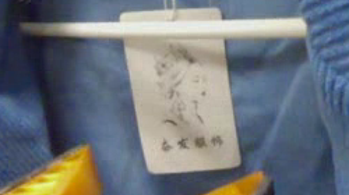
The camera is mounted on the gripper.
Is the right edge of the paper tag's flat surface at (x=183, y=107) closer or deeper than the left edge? closer
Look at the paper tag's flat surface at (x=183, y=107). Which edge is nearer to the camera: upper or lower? upper
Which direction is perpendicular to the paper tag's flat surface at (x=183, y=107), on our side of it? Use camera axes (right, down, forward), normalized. [-0.18, 0.34, -0.92]
